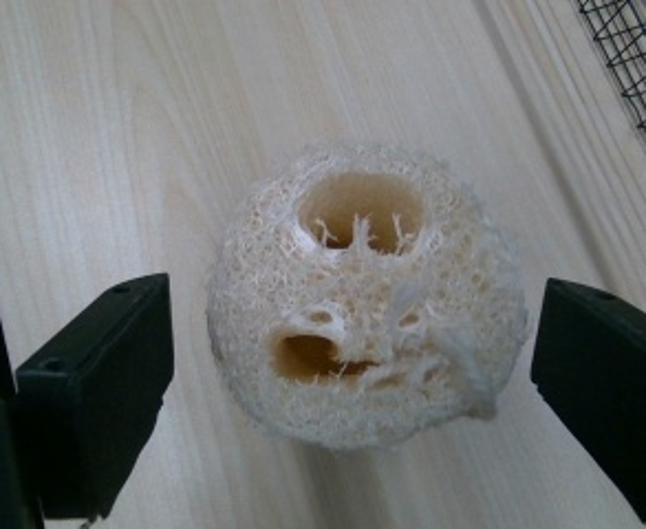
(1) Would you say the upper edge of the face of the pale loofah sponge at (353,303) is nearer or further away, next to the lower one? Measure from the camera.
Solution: further away
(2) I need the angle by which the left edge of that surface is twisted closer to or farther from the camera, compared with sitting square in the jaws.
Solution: 9° farther
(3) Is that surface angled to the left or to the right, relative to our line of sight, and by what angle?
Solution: 3° left
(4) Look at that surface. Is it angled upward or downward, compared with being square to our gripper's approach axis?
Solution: up
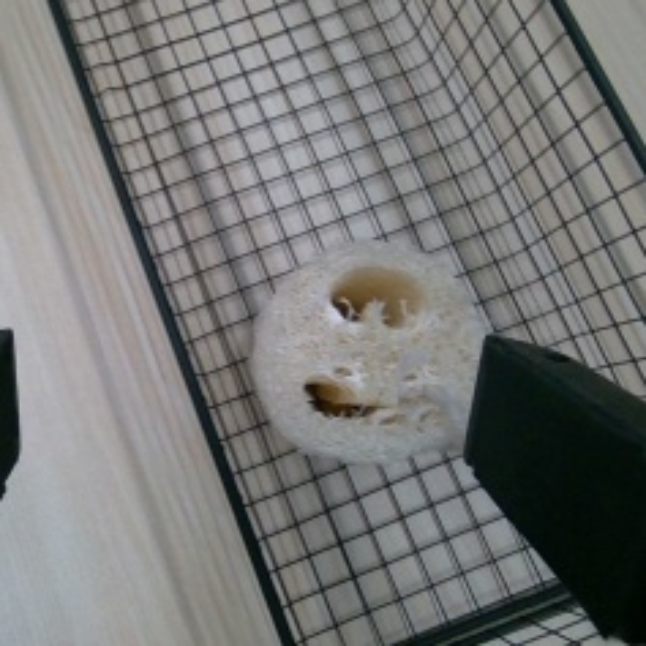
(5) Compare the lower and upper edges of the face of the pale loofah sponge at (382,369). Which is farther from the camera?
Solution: upper
